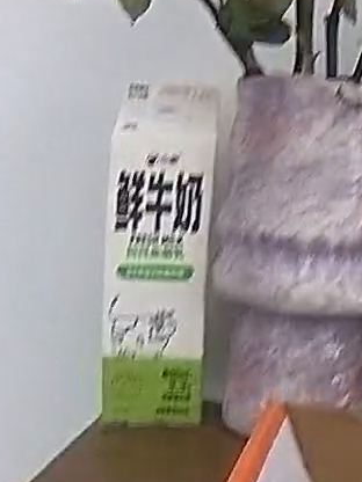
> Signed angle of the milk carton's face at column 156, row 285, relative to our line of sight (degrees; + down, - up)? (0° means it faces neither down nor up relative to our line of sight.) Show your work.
Normal (right, down, forward): x=-0.05, y=0.12, z=-0.99
Result: 10
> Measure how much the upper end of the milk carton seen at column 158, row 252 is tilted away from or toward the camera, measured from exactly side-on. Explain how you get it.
Ends: upper column 173, row 83; lower column 153, row 423
Axis, lower to upper (right, down, forward): x=0.05, y=-0.99, z=-0.11
Result: Toward by 7°
